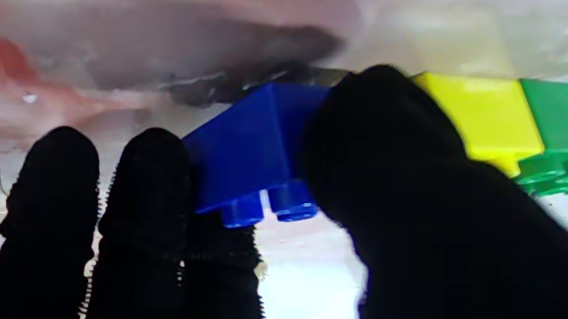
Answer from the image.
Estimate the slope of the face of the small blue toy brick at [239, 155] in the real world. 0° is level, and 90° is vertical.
87°

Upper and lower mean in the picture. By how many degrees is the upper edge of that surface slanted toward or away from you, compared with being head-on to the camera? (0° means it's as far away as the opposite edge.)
Away by 4°

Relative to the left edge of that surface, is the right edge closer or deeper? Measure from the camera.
Closer

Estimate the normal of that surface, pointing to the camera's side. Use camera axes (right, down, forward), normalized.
[-0.67, -0.04, -0.74]

